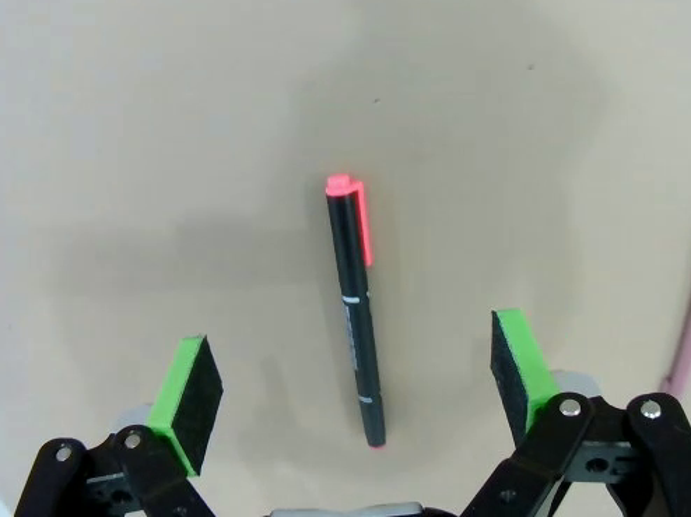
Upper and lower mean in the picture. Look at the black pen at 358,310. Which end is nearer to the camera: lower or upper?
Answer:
upper
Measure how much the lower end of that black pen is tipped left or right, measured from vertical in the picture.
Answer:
7 degrees right
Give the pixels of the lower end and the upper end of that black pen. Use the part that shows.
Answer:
375,447 and 342,174
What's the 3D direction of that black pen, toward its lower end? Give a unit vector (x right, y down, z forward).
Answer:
(0.11, 0.90, 0.42)
